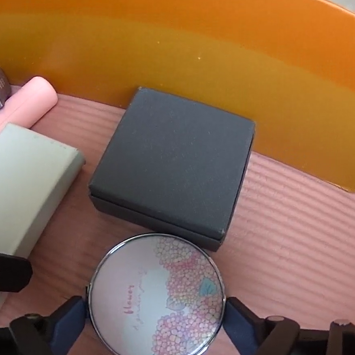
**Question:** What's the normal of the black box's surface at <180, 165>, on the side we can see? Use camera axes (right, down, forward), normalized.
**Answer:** x=0.04, y=-0.43, z=-0.90

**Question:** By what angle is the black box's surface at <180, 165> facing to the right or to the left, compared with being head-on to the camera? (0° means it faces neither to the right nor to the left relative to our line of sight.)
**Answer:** 3 degrees right

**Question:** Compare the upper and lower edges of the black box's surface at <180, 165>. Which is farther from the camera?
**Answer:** upper

